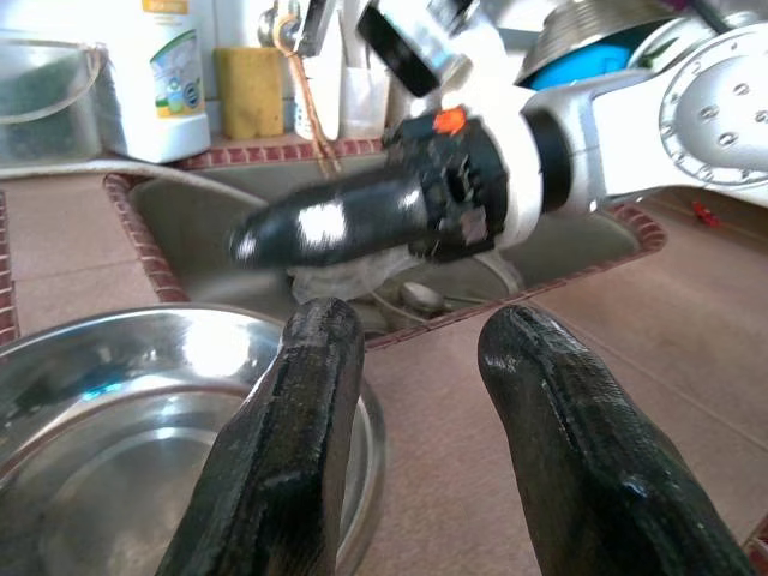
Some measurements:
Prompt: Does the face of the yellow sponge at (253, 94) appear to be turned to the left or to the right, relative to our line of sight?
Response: right

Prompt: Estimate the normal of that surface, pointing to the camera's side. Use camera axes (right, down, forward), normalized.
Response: x=0.59, y=0.40, z=-0.70

